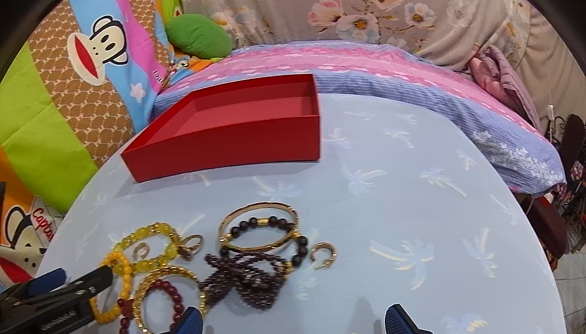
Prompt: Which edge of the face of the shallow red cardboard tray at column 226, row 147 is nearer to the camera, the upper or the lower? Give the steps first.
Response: Normal (right, down, forward): x=-0.03, y=0.59, z=-0.80
Result: upper

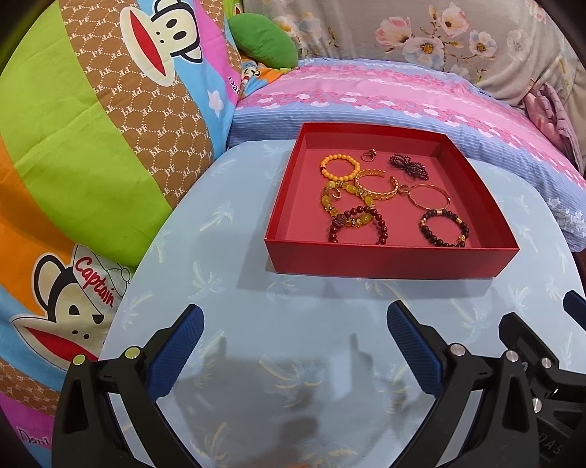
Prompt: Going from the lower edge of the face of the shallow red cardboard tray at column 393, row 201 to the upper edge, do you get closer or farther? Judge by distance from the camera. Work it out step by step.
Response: Normal (right, down, forward): x=-0.11, y=-0.65, z=-0.76
Result: farther

